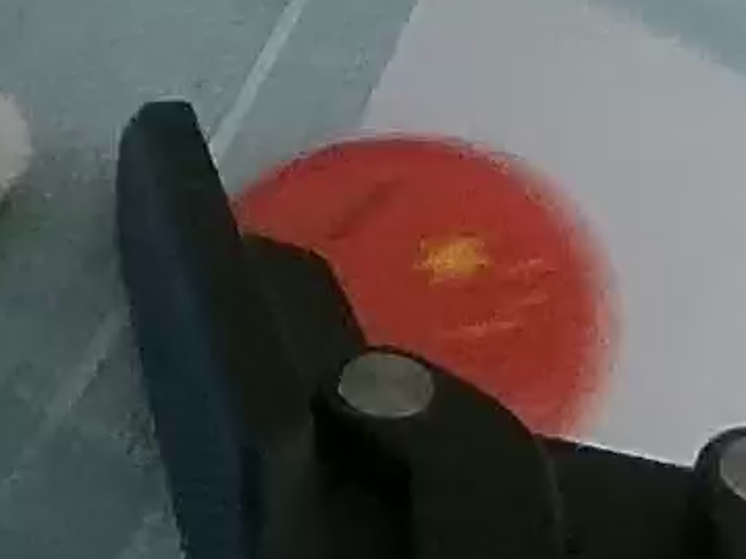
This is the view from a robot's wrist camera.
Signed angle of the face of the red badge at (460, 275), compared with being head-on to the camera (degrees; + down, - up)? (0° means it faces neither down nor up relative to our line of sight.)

-22

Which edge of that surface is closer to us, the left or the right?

Left

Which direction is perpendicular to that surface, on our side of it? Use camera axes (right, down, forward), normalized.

[0.19, -0.37, -0.91]

